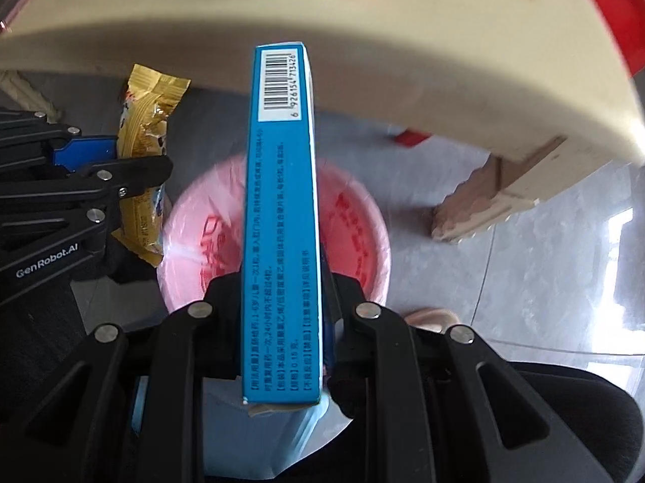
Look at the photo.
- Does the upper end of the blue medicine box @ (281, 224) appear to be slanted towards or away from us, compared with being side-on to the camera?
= Away.
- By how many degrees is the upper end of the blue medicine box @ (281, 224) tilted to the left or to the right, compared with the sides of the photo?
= 0°.
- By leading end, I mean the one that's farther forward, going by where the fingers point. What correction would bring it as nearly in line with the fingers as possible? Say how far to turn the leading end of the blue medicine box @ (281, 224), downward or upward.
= Turn it down by 47°.
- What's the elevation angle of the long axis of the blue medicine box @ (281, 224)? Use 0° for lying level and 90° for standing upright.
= 7°.
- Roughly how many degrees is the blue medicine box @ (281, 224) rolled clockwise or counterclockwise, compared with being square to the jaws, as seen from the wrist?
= 0°.
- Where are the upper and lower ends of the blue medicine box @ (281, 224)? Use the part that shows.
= (281, 42) and (281, 404)
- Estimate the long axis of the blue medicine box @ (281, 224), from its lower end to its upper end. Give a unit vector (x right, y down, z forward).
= x=-0.05, y=-0.96, z=0.27
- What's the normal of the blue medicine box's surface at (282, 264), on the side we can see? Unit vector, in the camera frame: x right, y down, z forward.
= x=0.06, y=-0.29, z=-0.96
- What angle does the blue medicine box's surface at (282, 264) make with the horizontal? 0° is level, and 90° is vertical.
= 9°.
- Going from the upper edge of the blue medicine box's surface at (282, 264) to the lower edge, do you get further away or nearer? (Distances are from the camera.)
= Nearer.
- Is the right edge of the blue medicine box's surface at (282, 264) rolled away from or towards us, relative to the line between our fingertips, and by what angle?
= Towards by 3°.
